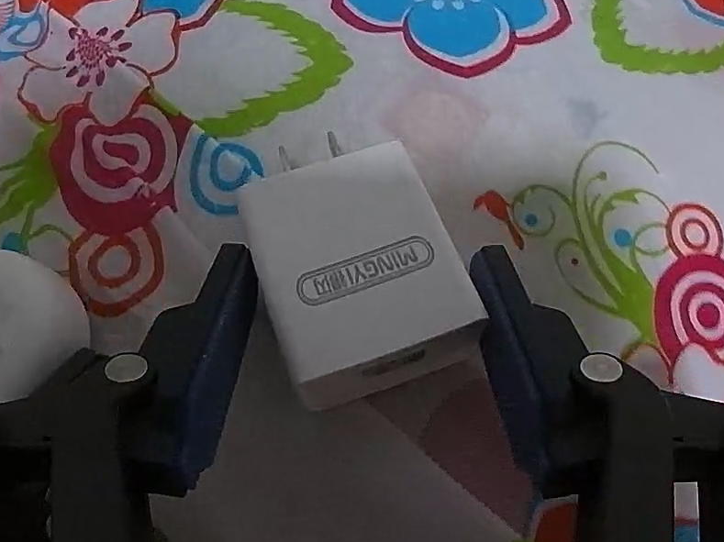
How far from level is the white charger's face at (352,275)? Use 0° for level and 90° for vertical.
2 degrees
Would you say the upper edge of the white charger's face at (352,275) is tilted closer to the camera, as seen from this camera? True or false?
False
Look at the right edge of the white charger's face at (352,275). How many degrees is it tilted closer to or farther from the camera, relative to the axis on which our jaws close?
Closer to the camera by 4 degrees
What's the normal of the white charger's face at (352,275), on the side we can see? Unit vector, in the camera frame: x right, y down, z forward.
[-0.07, -0.37, -0.93]
